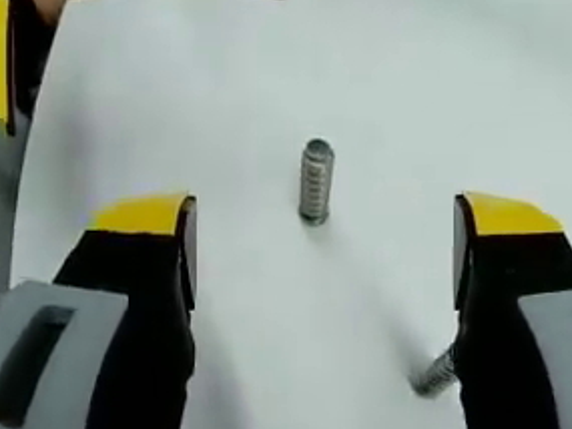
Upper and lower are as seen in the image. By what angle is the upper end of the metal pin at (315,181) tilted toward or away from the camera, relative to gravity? 1° away
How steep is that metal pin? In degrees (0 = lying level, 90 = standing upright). 88°
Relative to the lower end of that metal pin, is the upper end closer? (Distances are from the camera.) yes
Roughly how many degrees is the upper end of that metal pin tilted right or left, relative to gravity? 1° right
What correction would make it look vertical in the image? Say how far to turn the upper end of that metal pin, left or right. turn it 5° left
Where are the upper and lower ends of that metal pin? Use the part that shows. (319,139) and (312,223)
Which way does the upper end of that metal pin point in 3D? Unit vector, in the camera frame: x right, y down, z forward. [0.01, -0.61, -0.79]
